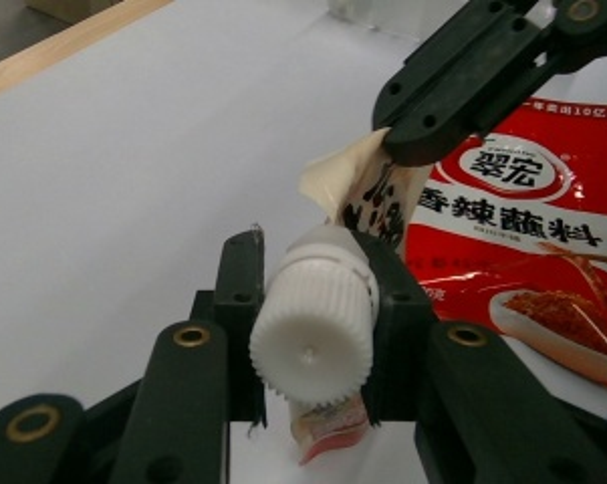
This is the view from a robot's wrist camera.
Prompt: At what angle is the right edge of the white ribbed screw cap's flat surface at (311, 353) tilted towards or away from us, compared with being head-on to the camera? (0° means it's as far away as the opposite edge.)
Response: Towards by 2 degrees

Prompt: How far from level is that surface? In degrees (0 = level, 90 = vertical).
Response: 55 degrees

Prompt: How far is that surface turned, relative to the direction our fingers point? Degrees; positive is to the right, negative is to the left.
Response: -8

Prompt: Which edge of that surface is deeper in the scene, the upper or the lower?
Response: Lower

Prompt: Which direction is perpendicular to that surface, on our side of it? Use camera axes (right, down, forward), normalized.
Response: x=-0.03, y=0.29, z=-0.96

